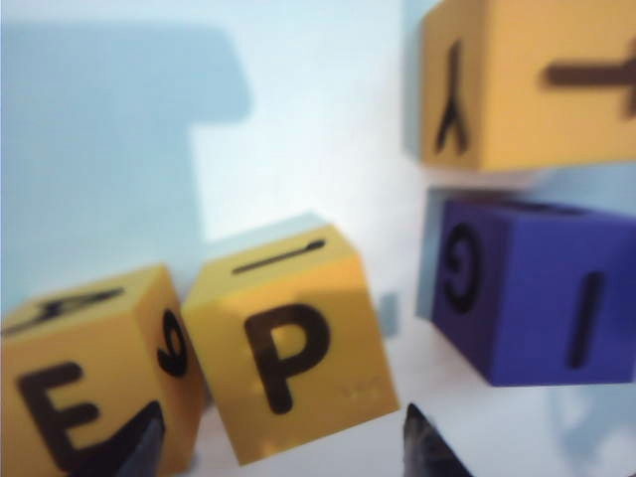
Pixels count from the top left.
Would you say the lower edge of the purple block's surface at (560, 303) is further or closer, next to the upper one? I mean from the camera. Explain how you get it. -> Normal (right, down, forward): x=0.11, y=0.22, z=-0.97
Result: Further
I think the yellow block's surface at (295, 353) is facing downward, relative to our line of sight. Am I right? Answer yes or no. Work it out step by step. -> Normal (right, down, forward): x=0.11, y=0.21, z=-0.97
Result: Yes
